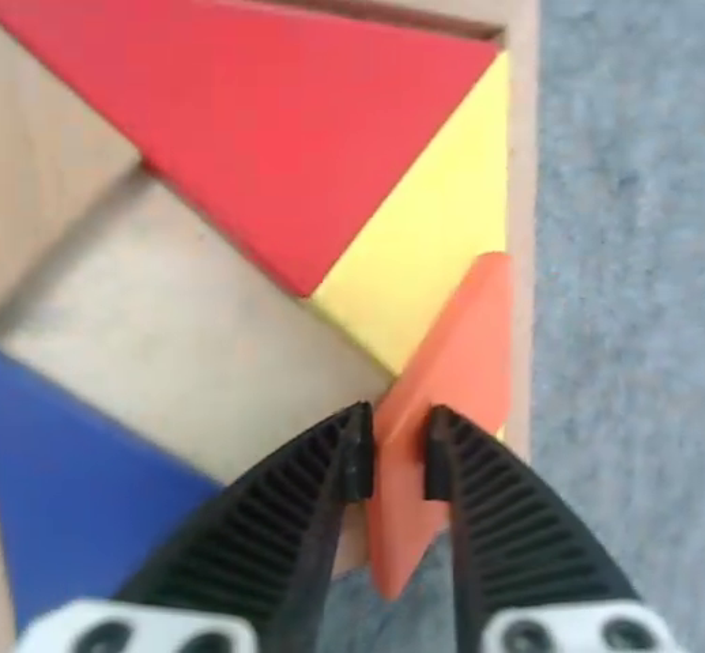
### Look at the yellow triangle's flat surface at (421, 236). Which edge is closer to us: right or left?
Left.

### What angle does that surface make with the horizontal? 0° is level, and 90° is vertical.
4 degrees.

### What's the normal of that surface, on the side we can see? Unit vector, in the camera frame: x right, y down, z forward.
(0.53, 0.19, -0.83)

